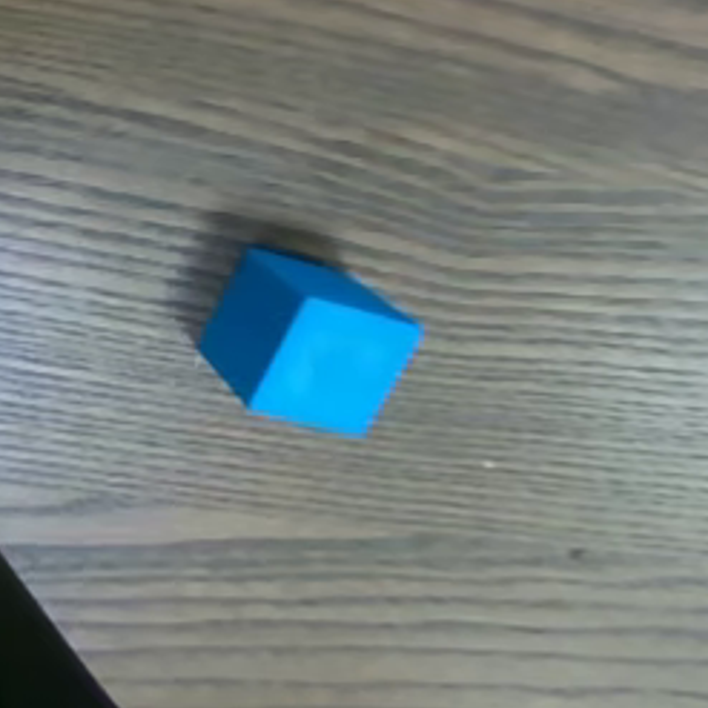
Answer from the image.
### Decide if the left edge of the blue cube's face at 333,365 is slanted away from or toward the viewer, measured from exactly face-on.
Toward.

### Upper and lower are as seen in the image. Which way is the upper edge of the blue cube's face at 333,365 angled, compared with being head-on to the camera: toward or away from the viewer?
Toward.

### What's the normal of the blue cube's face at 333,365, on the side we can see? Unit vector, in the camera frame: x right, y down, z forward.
(0.46, 0.42, -0.78)

